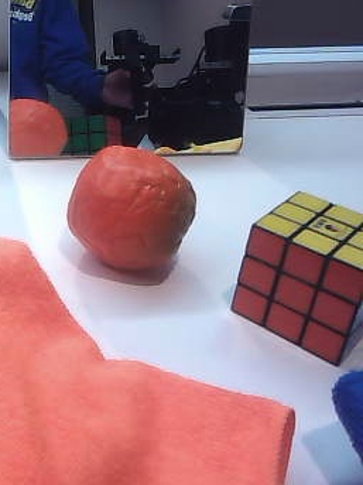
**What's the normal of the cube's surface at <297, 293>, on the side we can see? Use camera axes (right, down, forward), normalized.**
(-0.51, 0.37, -0.78)

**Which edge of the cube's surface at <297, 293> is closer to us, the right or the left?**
Right

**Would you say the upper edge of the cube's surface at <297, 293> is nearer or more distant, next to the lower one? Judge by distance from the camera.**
Nearer

